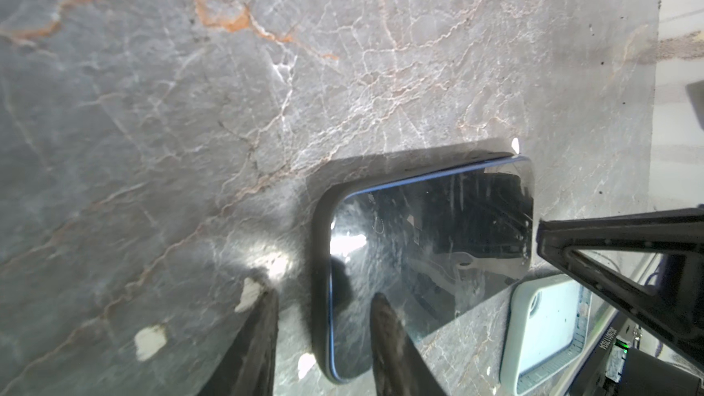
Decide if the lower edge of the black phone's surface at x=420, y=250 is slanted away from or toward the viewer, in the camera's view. Away.
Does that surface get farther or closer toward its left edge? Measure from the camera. Closer.
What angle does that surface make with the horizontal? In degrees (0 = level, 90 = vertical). 2°.
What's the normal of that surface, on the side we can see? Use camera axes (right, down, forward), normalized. [0.59, 0.21, -0.78]
